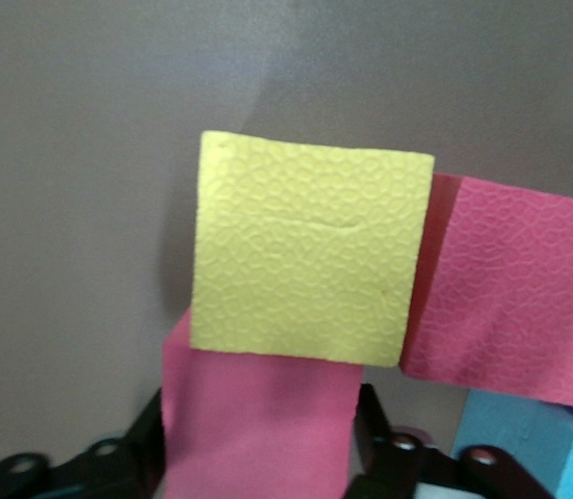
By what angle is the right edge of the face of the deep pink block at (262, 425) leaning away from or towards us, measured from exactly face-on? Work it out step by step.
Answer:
Normal (right, down, forward): x=-0.01, y=0.24, z=-0.97
Result: 4 degrees towards us
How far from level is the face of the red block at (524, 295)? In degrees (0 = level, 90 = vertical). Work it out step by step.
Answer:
Normal (right, down, forward): x=-0.02, y=0.21, z=-0.98
Up: x=-0.01, y=0.21, z=-0.98
Result: 0 degrees
